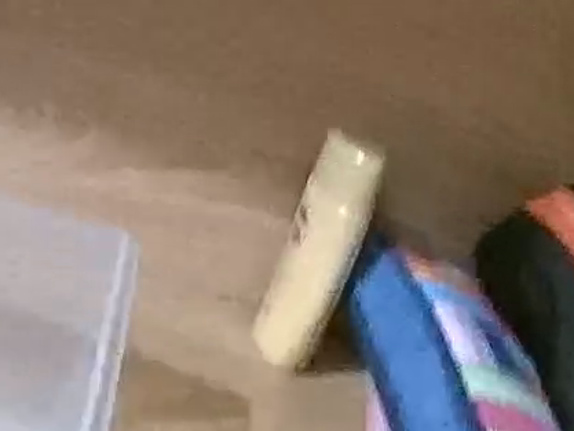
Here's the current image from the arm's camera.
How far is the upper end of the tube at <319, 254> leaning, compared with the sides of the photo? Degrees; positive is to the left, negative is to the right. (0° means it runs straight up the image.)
-21
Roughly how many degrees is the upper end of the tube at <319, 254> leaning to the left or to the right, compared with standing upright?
1° left
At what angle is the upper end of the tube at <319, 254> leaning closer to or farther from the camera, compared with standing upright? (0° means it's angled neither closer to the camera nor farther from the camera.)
1° closer
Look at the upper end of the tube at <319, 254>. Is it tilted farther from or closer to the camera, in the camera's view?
Closer
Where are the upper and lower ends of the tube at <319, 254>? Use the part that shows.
<360, 139> and <273, 367>
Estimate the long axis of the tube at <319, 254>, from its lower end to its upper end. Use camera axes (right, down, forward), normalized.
(0.36, -0.88, -0.32)
